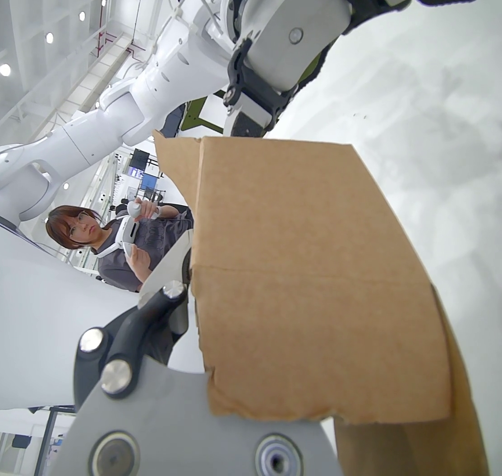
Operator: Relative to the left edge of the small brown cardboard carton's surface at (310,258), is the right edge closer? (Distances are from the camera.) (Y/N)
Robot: N
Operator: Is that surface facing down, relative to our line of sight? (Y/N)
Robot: N
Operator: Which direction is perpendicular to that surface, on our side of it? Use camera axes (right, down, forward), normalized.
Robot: x=0.18, y=-0.57, z=-0.80
